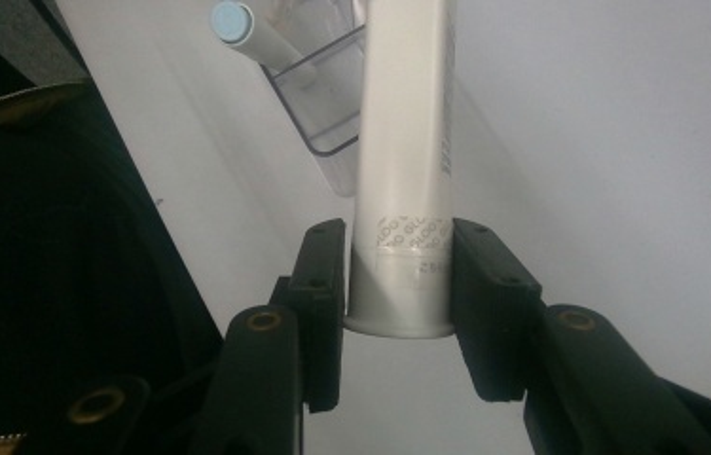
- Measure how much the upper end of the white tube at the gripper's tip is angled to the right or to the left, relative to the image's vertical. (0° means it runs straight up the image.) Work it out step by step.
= Ends: upper (406,0); lower (401,337)
Result: 1 degree right
